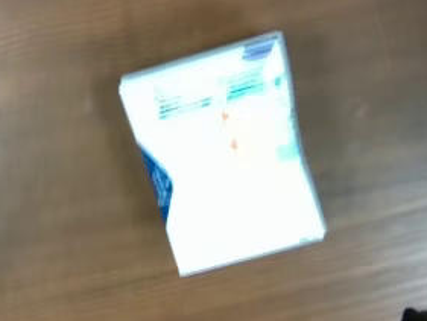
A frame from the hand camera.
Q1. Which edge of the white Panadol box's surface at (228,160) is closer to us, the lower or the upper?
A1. the upper edge

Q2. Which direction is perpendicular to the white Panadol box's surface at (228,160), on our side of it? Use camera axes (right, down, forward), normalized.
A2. (0.07, 0.30, -0.95)

